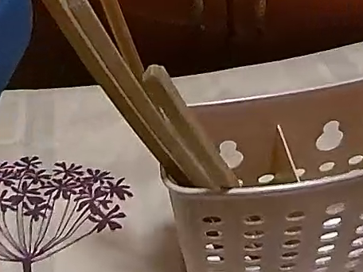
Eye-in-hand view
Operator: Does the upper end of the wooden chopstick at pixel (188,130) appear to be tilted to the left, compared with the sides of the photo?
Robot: Yes.
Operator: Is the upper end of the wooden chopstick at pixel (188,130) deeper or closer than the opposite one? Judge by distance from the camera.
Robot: Closer.
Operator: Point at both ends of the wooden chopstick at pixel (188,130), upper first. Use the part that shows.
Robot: (145,69) and (234,188)
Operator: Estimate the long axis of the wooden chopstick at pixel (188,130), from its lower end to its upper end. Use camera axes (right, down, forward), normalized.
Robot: x=-0.49, y=-0.69, z=-0.53
